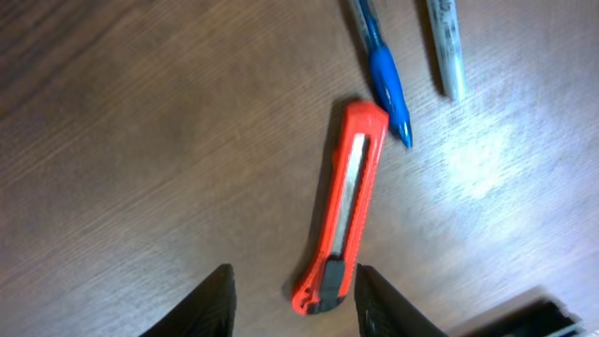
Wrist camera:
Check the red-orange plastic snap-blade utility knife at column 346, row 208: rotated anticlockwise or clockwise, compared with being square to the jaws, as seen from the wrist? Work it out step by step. Ends: upper column 373, row 102; lower column 317, row 320
Axis, lower to upper (right, down, forward): (0.16, -0.92, -0.37)
Fingers: (0.00, -0.42, 0.91)
Result: Clockwise.
